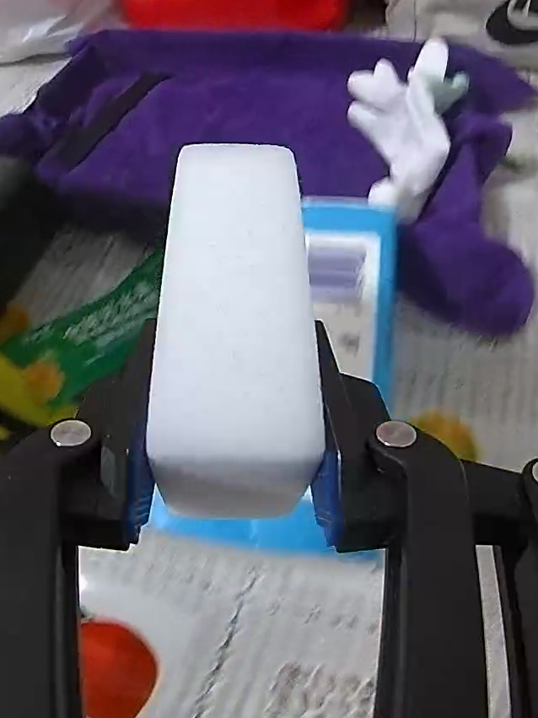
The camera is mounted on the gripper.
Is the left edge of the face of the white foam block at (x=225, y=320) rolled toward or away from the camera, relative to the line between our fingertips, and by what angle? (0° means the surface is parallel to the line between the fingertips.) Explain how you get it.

Normal (right, down, forward): (0.08, -0.30, -0.95)
Line between the fingertips: (1.00, -0.01, 0.07)
Result: 1° toward.

